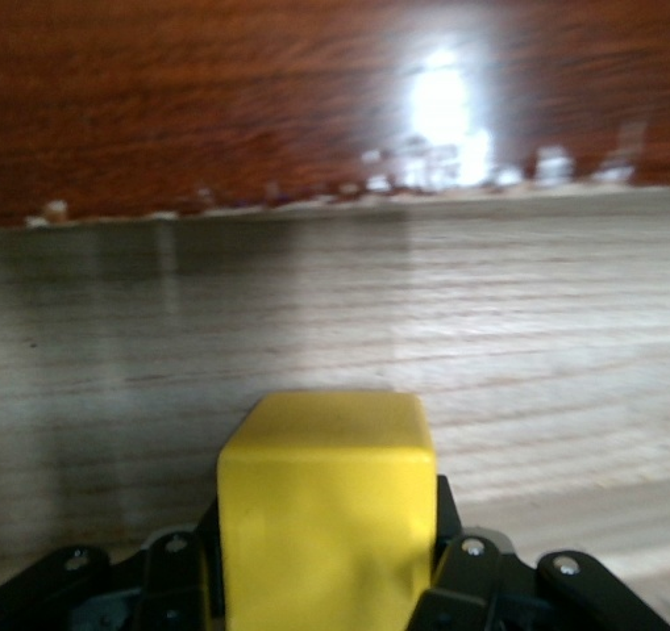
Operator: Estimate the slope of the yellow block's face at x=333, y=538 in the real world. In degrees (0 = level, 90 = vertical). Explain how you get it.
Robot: Normal (right, down, forward): [-0.06, 0.08, -1.00]
Up: [0.07, 0.12, -0.99]
Result: 8 deg
